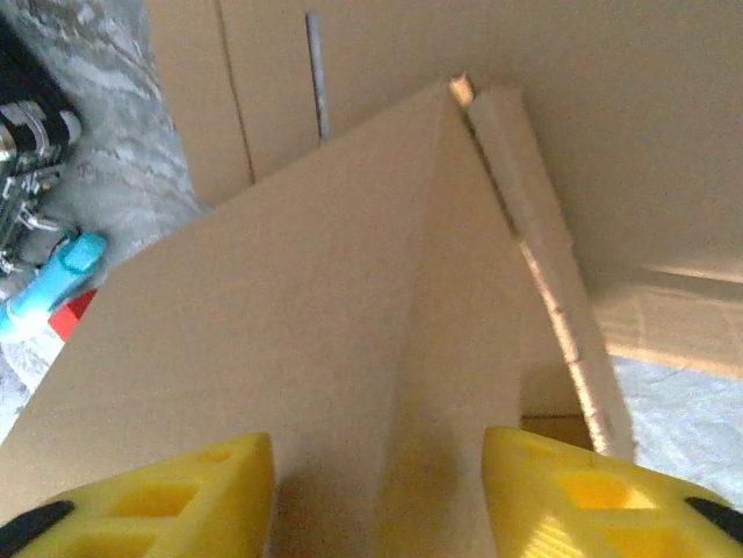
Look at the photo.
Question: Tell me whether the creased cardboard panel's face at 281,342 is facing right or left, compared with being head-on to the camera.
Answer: left

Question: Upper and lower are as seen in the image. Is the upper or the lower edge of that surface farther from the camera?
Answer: upper

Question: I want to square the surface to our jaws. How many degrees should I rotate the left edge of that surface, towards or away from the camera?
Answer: turn it towards the camera by 35 degrees

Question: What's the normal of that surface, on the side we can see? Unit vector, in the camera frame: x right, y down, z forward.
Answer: x=-0.59, y=-0.54, z=-0.60

